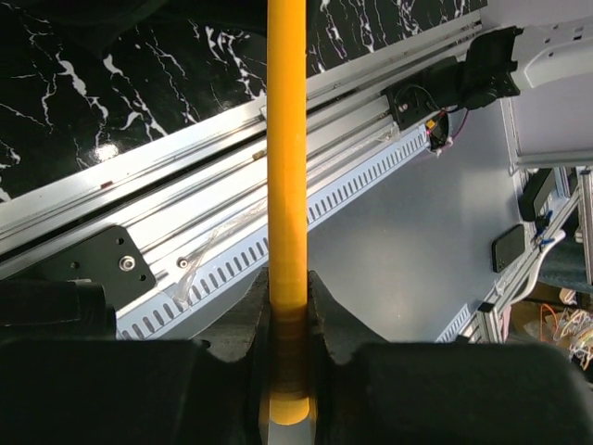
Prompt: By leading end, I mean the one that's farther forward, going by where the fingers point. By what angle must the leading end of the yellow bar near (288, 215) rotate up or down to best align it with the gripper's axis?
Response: Turn it 48° down

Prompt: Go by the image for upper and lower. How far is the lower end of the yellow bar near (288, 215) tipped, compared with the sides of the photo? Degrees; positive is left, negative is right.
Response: -1

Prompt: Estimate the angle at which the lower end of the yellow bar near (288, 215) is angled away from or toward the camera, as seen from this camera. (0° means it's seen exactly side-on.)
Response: 8° away from the camera

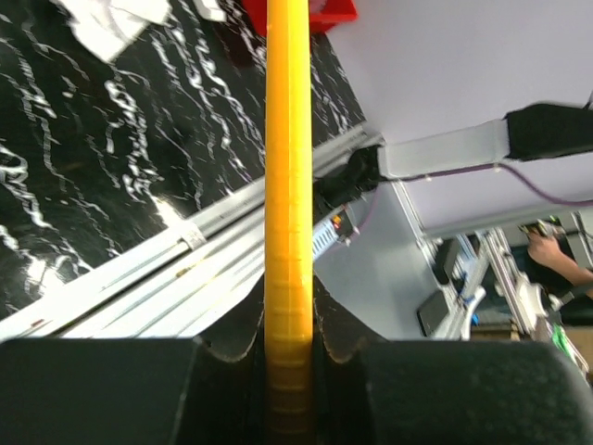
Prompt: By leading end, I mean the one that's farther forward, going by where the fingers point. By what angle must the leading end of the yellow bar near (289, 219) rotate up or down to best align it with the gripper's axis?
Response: Turn it 36° down

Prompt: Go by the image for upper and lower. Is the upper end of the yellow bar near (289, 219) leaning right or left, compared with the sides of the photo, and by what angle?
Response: 0°

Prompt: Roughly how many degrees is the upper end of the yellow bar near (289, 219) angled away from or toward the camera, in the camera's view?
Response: 8° away from the camera

